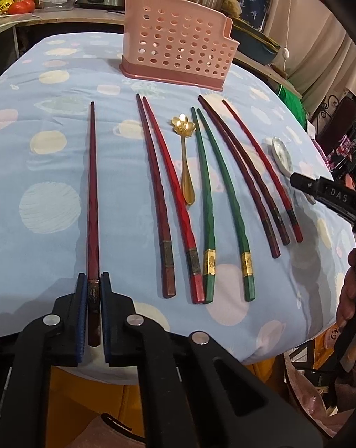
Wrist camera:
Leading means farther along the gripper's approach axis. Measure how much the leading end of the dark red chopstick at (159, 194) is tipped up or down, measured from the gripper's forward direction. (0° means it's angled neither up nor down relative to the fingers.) up by 48°
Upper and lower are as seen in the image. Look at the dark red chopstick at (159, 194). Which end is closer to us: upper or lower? the lower end
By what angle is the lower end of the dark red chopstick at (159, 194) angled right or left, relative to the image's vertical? right by 9°
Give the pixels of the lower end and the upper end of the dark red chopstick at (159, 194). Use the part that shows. (169, 298) and (137, 93)
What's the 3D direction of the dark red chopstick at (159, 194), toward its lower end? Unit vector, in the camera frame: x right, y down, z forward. x=0.14, y=0.90, z=-0.42
